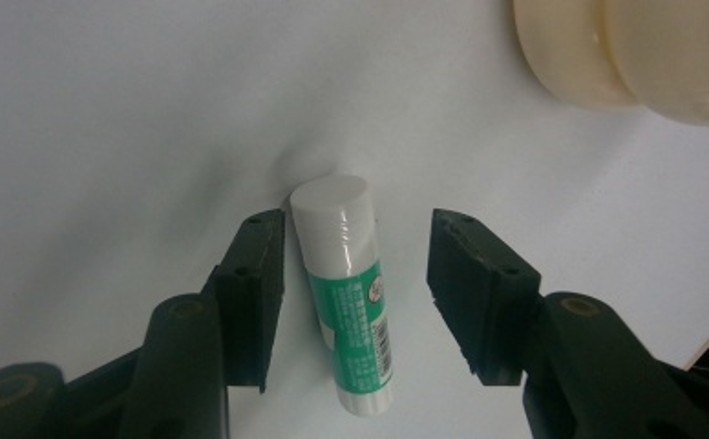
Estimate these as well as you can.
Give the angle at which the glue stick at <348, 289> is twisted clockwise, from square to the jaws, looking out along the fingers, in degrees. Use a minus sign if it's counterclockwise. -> -11
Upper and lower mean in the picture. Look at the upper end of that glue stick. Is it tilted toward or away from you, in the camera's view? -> toward me
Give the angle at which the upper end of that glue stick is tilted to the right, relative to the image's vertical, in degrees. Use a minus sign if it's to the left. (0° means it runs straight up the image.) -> -10
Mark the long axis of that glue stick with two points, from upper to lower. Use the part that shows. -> <328, 176> and <370, 415>
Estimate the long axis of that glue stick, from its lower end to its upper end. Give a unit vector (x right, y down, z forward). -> (-0.14, -0.90, -0.41)
